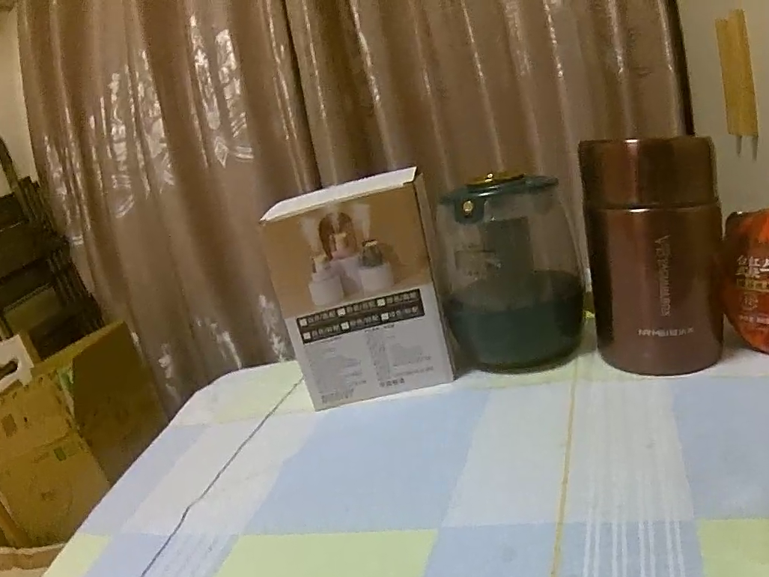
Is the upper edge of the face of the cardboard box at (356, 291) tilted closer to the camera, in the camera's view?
yep
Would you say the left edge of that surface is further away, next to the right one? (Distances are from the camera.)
yep
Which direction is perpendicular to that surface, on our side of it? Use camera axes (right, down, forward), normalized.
[-0.11, 0.25, -0.96]
